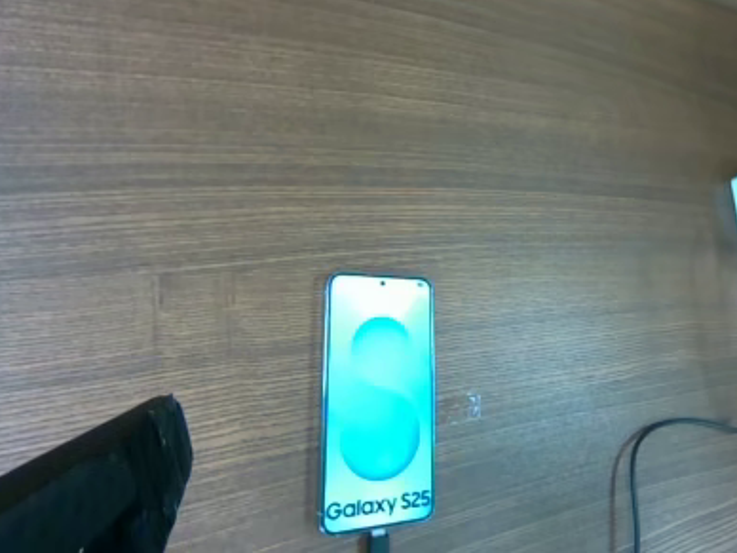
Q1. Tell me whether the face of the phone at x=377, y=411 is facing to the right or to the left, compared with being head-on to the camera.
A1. Right.

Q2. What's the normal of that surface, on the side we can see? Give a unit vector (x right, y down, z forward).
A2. (0.36, -0.15, -0.92)

